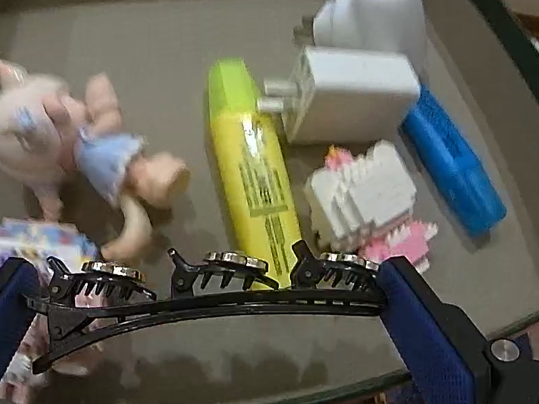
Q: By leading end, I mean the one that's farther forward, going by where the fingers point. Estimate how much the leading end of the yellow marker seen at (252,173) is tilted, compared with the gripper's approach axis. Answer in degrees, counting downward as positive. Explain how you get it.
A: Ends: upper (222,59); lower (280,288)
Axis, lower to upper (right, down, forward): [-0.24, -0.92, 0.30]
Fingers: [-0.16, -0.40, 0.90]
Result: -47
